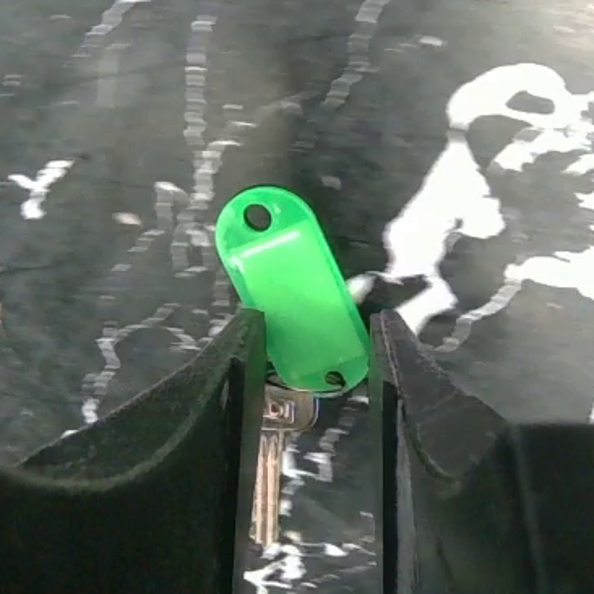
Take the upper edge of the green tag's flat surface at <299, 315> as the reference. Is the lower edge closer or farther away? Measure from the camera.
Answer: Farther away
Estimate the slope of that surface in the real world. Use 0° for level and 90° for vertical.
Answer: 6°
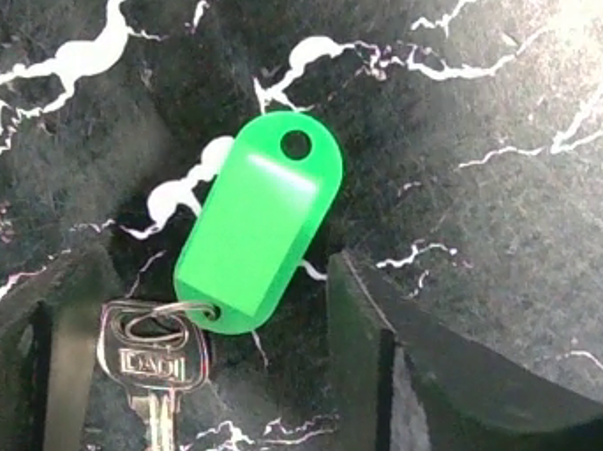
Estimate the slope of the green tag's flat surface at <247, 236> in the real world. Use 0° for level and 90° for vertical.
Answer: 1°
